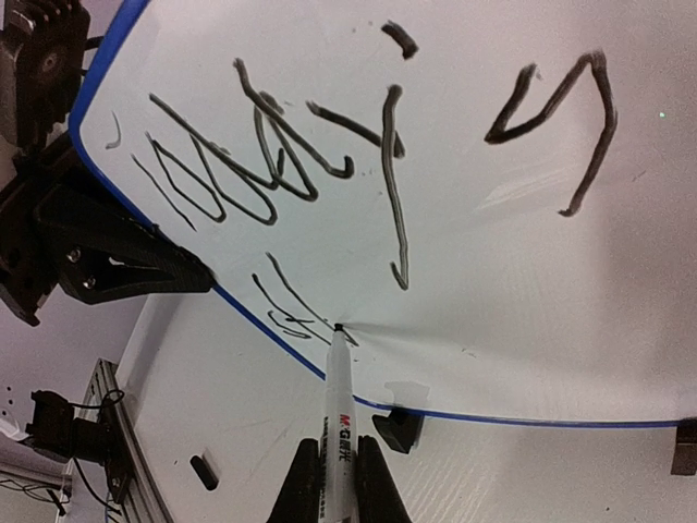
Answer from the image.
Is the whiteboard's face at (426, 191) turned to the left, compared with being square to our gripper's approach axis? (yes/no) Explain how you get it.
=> Normal (right, down, forward): x=-0.36, y=0.76, z=-0.54
Fingers: x=-0.02, y=-0.44, z=0.90
Result: Yes.
